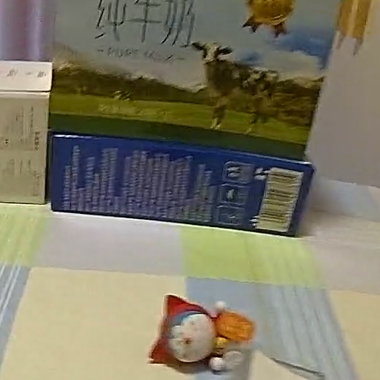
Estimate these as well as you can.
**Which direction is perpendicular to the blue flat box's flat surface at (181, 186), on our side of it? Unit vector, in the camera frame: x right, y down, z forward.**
x=0.08, y=0.42, z=-0.91

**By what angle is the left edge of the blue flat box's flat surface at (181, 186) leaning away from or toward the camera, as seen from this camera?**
4 degrees toward

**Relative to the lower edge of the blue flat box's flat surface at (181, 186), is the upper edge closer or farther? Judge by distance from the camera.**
closer

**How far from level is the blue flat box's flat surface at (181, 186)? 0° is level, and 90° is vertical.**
89 degrees

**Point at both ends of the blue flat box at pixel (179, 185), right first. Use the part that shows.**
(310, 202) and (46, 174)

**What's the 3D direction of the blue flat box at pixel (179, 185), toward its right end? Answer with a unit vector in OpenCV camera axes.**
x=0.98, y=0.10, z=0.14

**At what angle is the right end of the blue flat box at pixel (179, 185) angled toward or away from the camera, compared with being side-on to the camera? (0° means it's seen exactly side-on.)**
7 degrees away

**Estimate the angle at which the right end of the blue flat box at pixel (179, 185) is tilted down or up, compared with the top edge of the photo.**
6 degrees down

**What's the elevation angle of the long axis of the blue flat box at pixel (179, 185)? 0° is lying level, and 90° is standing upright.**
0 degrees

